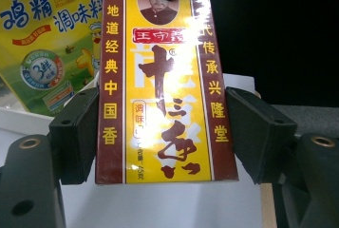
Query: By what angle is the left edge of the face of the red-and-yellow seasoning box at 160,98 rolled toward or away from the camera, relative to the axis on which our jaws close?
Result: 3° toward
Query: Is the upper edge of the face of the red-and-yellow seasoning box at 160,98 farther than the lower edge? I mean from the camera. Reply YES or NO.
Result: YES
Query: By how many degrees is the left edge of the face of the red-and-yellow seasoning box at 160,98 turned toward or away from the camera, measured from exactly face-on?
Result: 6° toward
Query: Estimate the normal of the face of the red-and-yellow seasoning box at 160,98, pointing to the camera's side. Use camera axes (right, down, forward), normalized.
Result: (0.14, -0.33, -0.93)
